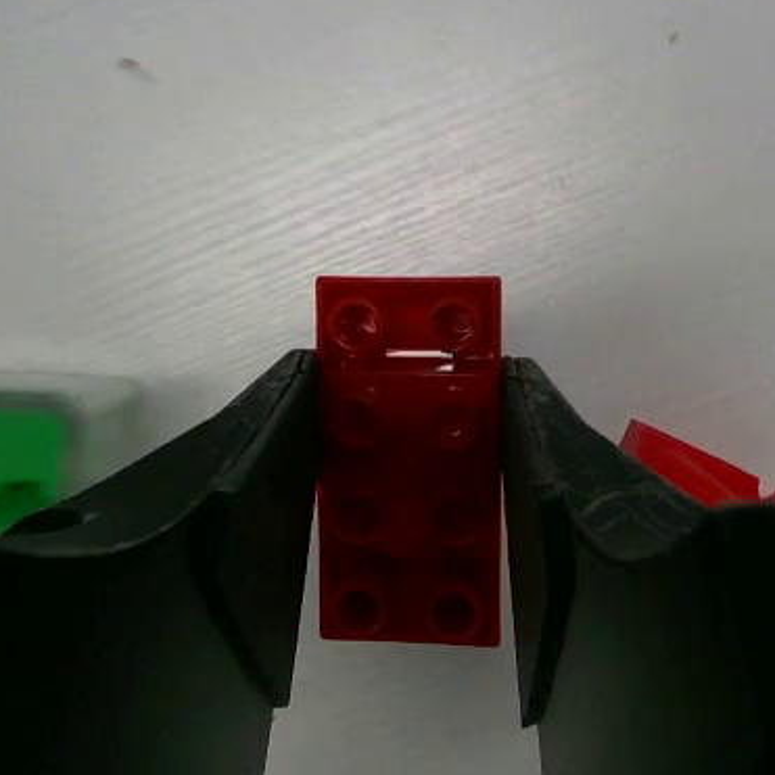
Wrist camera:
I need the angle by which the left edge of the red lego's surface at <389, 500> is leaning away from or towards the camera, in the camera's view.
8° away.
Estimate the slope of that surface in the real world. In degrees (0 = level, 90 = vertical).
6°.
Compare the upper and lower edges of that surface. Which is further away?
Lower.
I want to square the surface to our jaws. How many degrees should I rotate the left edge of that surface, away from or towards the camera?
Turn it 3° towards the camera.
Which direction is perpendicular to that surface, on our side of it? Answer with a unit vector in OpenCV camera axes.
[-0.14, 0.19, -0.97]
